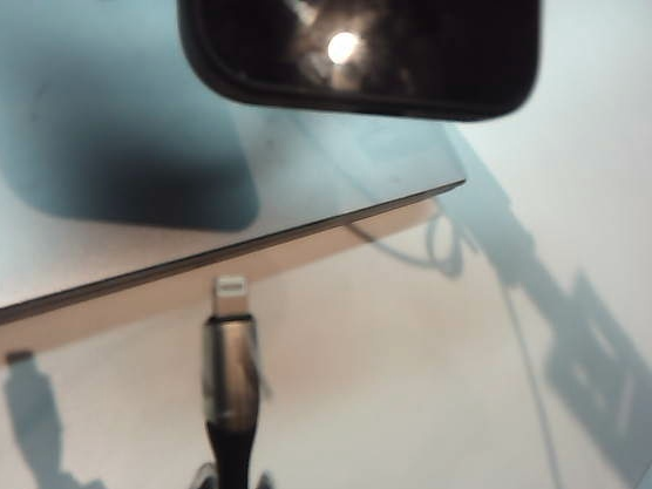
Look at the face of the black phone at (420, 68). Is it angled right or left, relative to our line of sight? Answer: Right
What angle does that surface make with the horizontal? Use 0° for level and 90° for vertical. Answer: 33°
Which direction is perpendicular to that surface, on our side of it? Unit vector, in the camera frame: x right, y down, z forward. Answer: [0.39, 0.08, -0.92]
